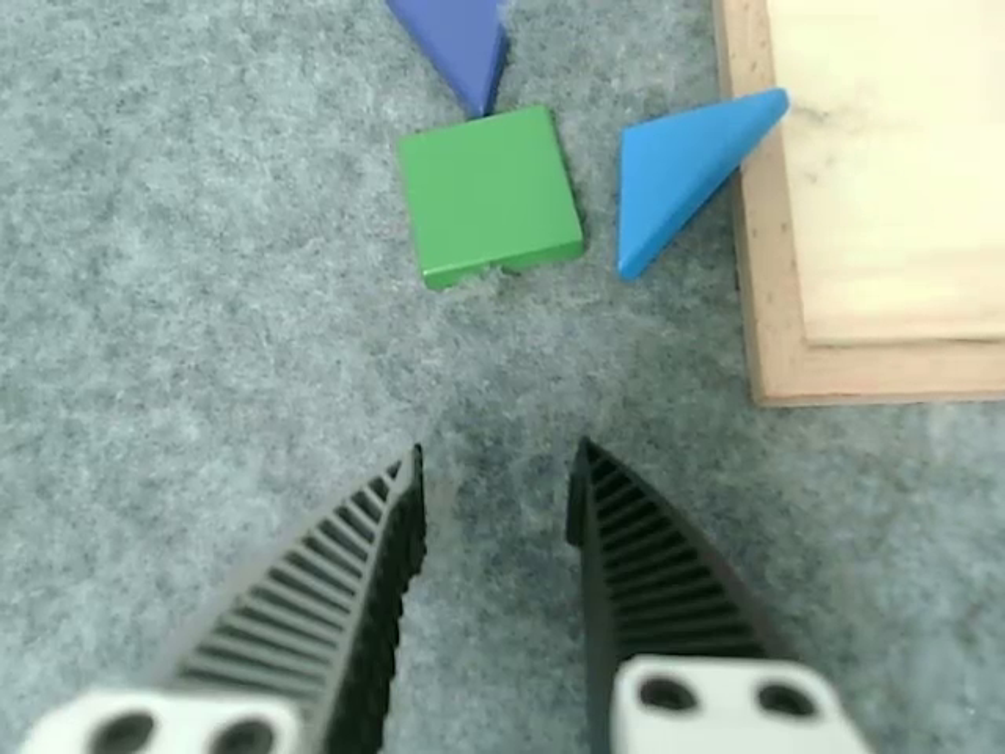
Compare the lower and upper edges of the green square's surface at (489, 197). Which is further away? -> upper
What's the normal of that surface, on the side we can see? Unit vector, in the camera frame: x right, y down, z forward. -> [-0.10, -0.23, -0.97]
